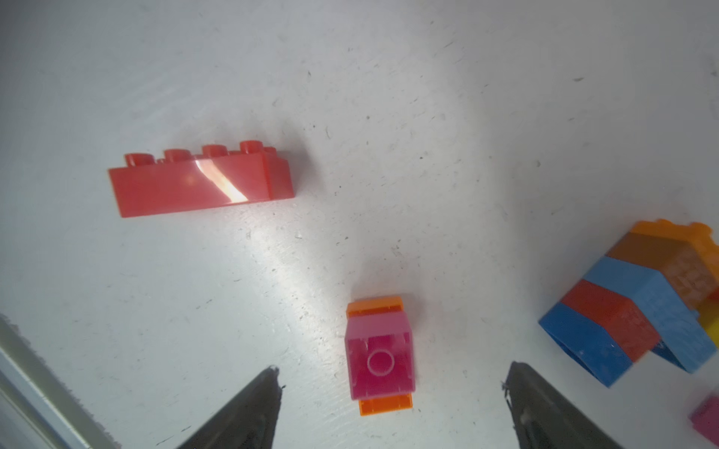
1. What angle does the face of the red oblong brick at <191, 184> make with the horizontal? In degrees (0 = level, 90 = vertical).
3°
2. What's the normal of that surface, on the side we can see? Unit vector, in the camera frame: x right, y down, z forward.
(-0.02, 0.16, -0.99)
